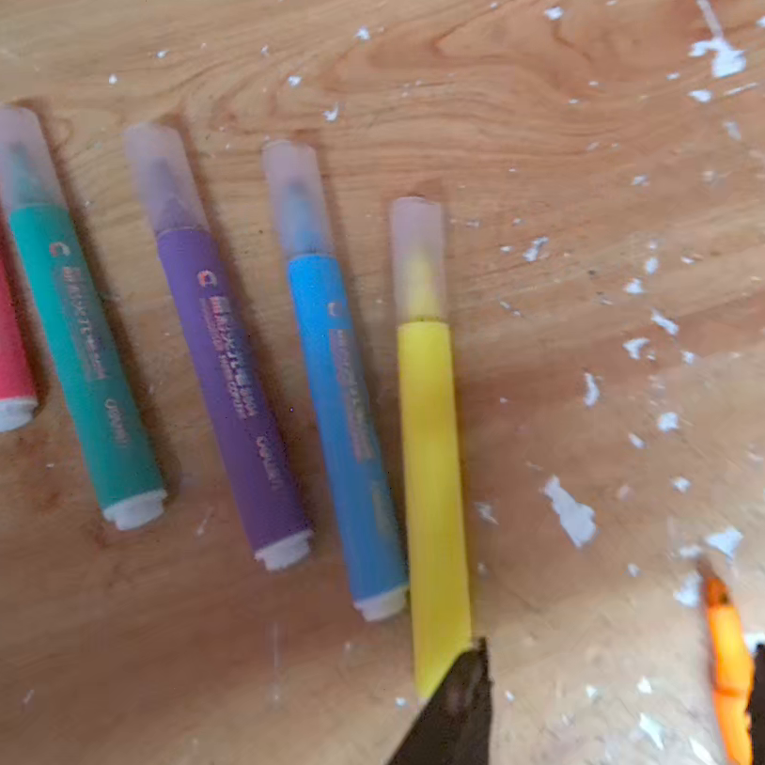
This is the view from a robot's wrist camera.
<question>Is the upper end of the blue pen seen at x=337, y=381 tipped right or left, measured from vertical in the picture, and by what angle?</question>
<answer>Left by 12°</answer>
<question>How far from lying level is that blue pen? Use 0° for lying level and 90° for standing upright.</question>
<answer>1°</answer>
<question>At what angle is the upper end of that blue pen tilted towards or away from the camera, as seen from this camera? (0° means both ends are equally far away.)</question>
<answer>Away from the camera by 15°</answer>
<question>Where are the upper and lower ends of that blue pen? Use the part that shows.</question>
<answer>x=287, y=140 and x=387, y=620</answer>
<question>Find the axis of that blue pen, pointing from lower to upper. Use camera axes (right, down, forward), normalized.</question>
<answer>(-0.23, -0.95, 0.21)</answer>
